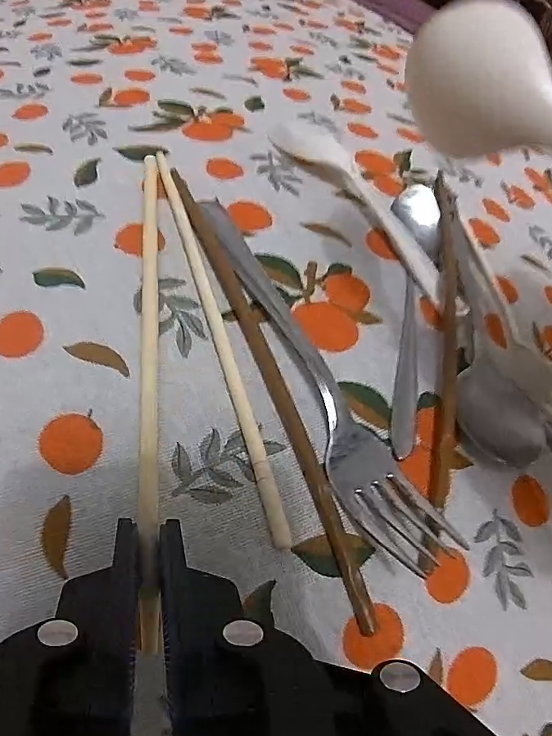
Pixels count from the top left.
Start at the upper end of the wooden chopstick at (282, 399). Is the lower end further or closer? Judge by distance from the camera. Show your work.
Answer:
Ends: lower (370, 635); upper (173, 171)
Axis, upper to lower (right, down, forward): x=0.37, y=0.83, z=-0.42
Result: Closer.
